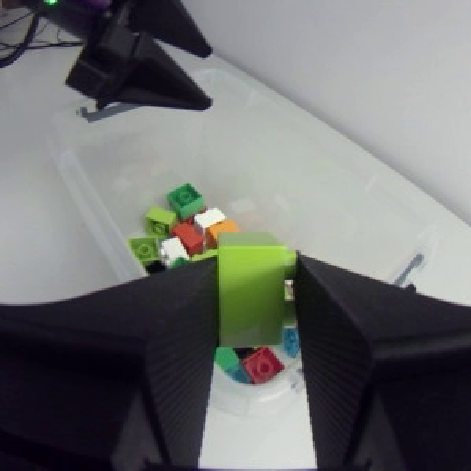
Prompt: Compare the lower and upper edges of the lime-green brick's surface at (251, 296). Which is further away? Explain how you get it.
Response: Normal (right, down, forward): [-0.02, 0.18, -0.98]
Result: the lower edge

